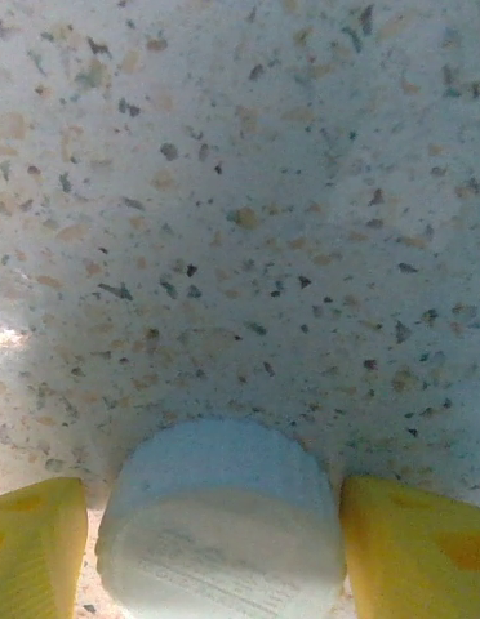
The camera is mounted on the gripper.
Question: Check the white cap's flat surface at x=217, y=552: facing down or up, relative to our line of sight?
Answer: down

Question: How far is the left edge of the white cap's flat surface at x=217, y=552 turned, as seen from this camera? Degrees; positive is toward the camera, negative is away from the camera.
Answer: -3

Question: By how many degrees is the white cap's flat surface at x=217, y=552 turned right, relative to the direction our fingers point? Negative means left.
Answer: -3

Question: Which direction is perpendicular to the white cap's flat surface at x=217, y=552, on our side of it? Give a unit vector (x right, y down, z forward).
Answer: x=0.01, y=0.31, z=-0.95

